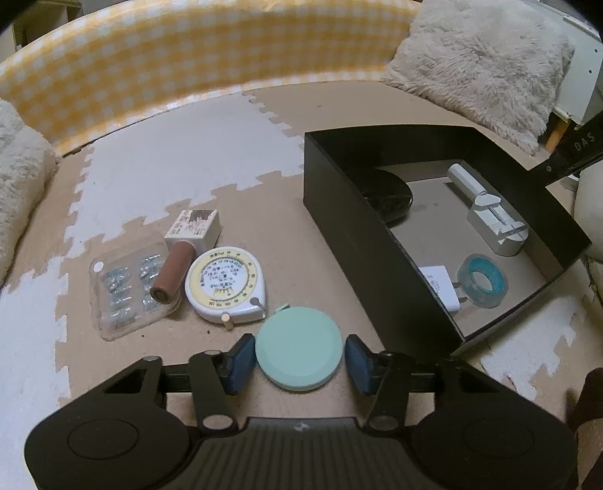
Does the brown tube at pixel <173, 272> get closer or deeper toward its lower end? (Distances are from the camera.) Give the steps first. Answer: Ends: lower <159, 303>; upper <188, 242>
Axis, upper to lower (right, down, forward): [-0.05, 0.64, -0.77]
Result: Closer.
